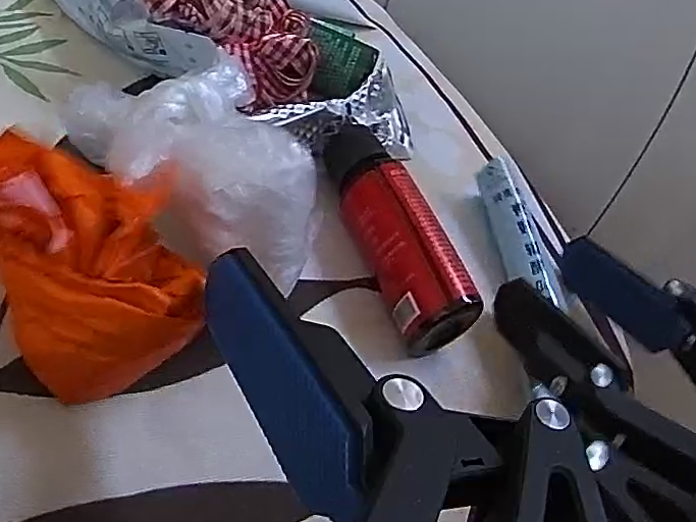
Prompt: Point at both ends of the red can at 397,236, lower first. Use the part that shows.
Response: 447,344 and 340,131

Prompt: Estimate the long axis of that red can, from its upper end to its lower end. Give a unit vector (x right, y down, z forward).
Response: [0.40, 0.81, -0.43]

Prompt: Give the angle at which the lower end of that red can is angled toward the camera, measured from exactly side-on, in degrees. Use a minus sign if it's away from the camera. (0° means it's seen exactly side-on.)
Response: 26

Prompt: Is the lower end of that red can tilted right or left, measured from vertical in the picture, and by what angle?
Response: right by 27 degrees

